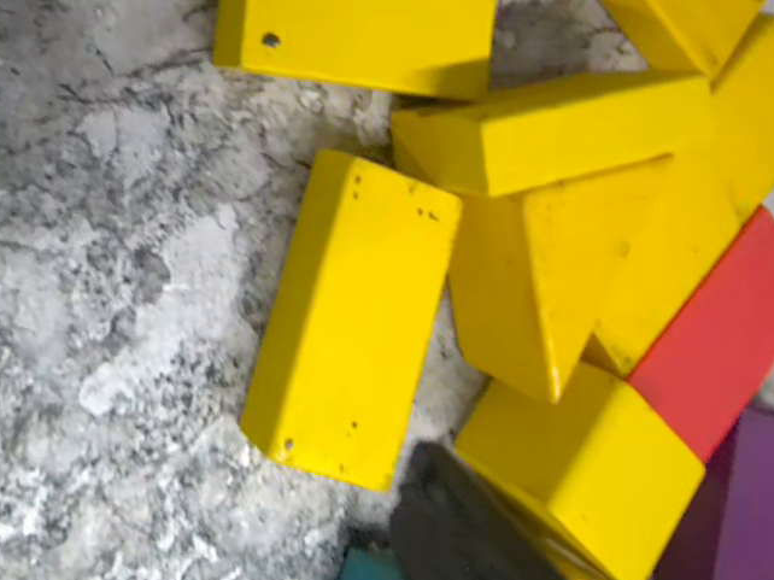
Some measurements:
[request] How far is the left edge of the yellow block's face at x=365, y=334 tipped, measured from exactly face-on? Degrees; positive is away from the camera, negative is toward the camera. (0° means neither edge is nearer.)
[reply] -34
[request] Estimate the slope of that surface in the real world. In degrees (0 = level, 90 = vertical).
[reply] 0°
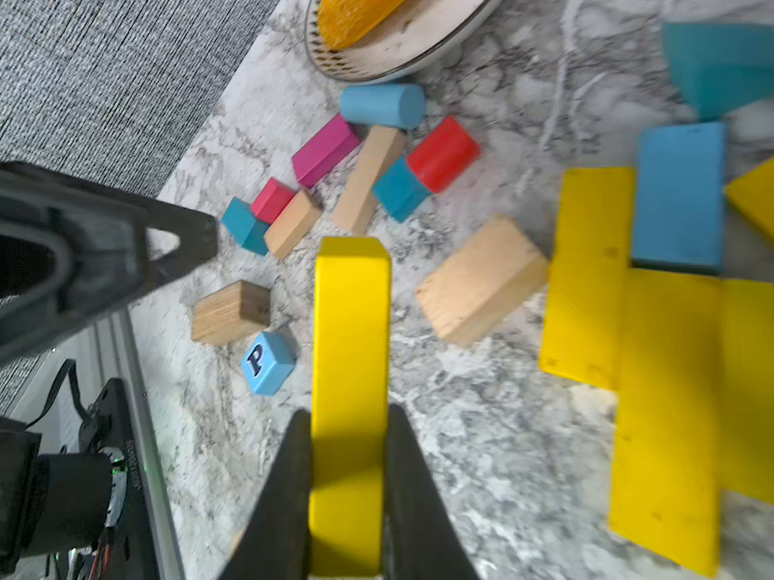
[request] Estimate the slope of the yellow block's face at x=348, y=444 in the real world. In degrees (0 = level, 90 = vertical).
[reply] 46°
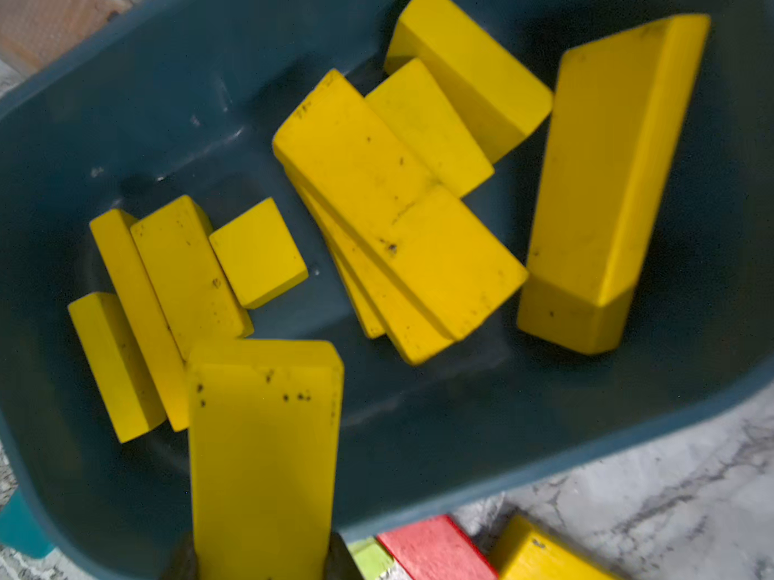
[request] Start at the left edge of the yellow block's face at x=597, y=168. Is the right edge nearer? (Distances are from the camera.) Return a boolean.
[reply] true
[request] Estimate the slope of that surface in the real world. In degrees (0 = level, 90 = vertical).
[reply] 62°
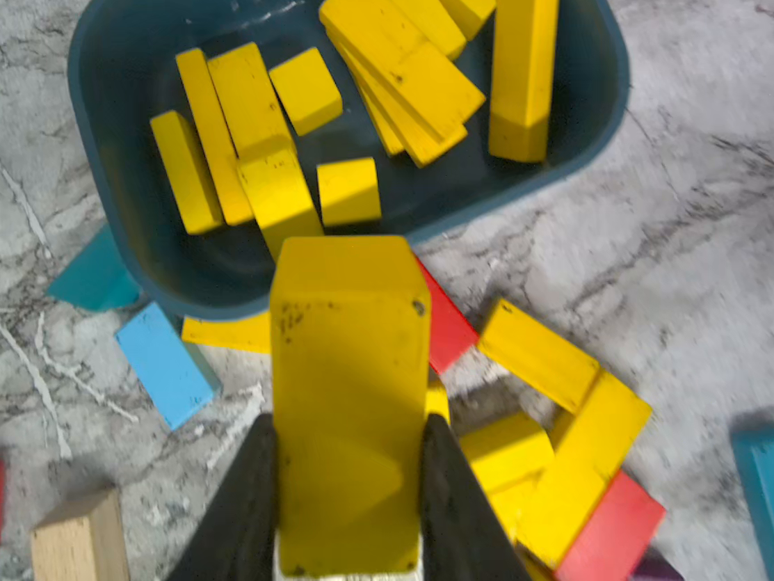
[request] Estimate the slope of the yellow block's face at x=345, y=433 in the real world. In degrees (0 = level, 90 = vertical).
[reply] 17°
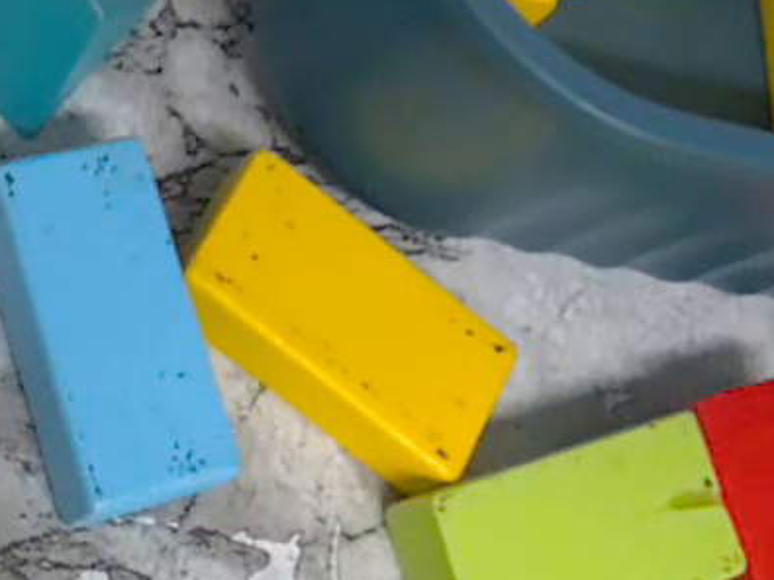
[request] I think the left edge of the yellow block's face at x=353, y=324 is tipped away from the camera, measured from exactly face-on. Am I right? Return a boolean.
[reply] false
